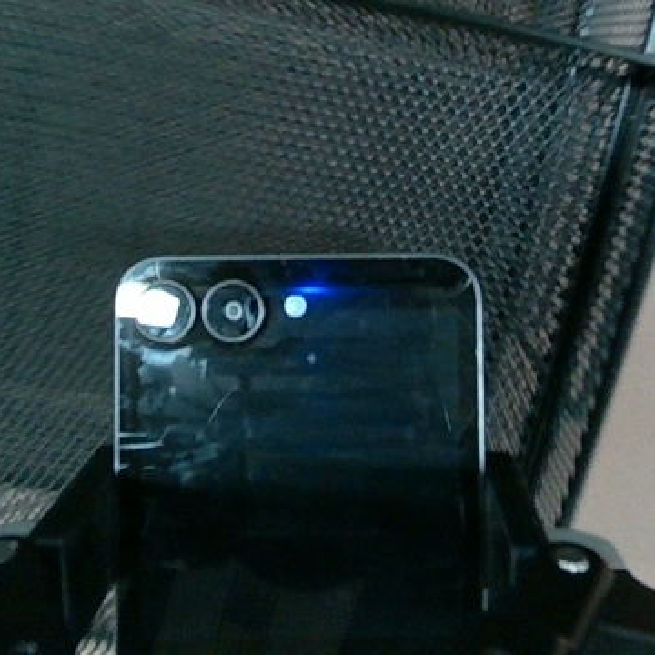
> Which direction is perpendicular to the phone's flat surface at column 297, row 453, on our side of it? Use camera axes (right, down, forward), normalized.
[-0.01, 0.11, -0.99]
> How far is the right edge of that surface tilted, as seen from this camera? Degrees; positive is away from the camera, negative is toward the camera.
-3
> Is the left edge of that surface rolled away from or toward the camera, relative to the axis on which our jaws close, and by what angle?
1 deg toward.
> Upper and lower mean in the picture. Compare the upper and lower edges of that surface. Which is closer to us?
Upper.
